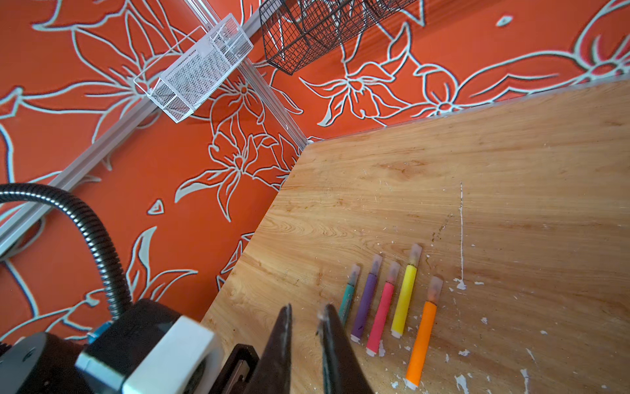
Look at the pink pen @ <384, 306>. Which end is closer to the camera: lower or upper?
the lower end
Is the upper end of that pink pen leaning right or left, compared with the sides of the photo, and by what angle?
right by 16 deg
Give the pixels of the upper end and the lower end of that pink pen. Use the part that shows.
<396, 262> and <370, 355>
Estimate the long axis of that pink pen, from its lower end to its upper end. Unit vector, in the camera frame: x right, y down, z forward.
[0.43, -0.81, 0.40]
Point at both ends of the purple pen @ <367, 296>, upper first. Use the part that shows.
<379, 255> and <355, 341>
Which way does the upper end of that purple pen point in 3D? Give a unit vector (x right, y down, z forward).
[0.40, -0.79, 0.46]
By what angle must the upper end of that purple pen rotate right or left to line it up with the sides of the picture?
turn it left by 16 deg
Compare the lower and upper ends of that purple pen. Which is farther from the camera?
the upper end
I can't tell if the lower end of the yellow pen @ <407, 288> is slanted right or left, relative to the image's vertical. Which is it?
left
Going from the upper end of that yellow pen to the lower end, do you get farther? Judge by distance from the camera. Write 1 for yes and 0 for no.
0
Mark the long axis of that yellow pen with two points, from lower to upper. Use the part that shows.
<395, 337> and <417, 244>
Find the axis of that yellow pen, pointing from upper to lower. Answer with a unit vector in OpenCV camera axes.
[-0.43, 0.80, -0.42]
